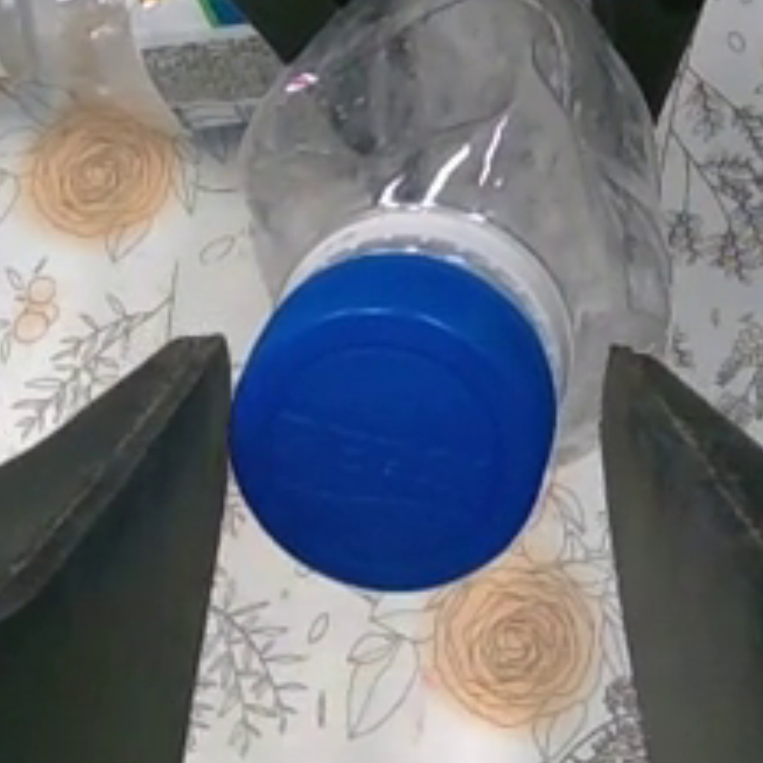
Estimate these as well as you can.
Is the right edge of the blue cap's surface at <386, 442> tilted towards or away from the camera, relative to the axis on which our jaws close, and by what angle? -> towards by 7 degrees
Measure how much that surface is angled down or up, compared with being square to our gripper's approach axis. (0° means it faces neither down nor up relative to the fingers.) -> up by 36 degrees
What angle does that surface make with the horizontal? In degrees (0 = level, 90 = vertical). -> 38 degrees
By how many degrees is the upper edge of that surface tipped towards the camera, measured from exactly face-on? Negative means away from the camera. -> 24
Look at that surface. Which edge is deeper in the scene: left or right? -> left
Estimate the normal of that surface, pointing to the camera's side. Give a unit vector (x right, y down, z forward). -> [-0.15, 0.36, -0.92]
